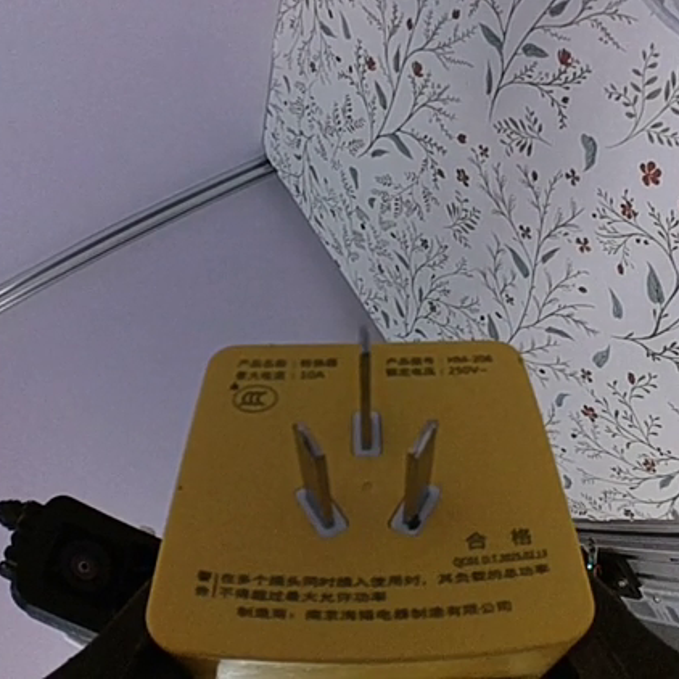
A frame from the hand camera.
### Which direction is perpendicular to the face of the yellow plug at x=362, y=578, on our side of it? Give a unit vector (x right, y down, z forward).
[-0.03, -0.74, -0.67]

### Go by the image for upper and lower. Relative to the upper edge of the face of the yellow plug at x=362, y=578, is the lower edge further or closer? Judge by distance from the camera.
closer

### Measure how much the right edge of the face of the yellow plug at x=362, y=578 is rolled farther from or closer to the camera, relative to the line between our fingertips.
farther from the camera by 1 deg

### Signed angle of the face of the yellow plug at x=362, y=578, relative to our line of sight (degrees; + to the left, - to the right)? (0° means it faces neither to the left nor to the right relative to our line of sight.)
0

